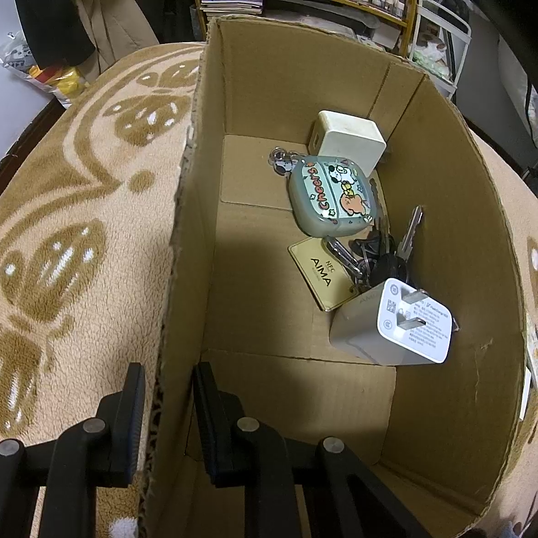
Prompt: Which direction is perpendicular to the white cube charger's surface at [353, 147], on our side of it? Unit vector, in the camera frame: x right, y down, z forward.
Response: [-0.05, 0.90, -0.43]

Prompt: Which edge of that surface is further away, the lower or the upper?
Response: lower

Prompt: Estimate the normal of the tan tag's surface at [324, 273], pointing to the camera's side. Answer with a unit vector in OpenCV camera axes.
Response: [0.15, -0.33, -0.93]

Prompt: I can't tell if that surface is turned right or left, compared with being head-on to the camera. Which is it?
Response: right

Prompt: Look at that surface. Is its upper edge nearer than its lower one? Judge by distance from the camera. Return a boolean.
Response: false

